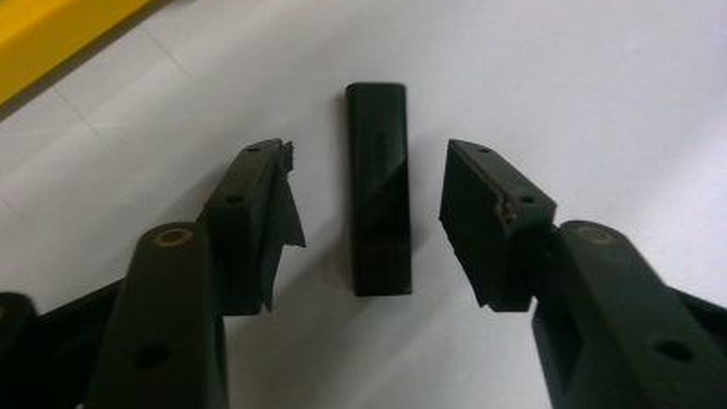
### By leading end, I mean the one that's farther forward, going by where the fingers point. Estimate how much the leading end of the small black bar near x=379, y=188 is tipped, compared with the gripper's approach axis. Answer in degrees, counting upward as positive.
67

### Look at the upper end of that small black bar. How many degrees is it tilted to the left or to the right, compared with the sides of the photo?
3 degrees left

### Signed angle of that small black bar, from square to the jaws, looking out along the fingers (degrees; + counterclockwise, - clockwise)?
2

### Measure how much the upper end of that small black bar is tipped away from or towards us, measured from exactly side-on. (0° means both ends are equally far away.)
7 degrees away

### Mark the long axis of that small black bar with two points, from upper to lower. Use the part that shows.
x=374, y=82 and x=384, y=294

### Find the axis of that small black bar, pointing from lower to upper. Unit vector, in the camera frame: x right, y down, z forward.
x=-0.04, y=-1.00, z=0.07

